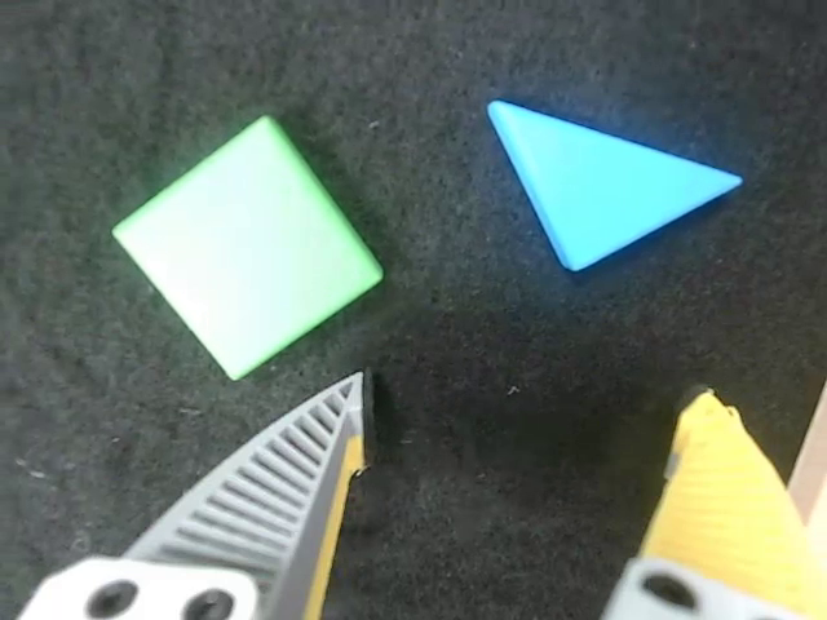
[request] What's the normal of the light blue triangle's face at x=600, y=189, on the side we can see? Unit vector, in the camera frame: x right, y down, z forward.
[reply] [0.03, 0.23, -0.97]
